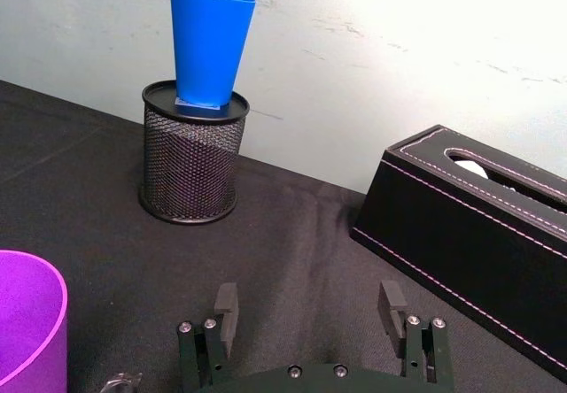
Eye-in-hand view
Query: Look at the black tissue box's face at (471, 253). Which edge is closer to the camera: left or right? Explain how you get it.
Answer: Normal (right, down, forward): [-0.65, 0.33, -0.68]
Result: right
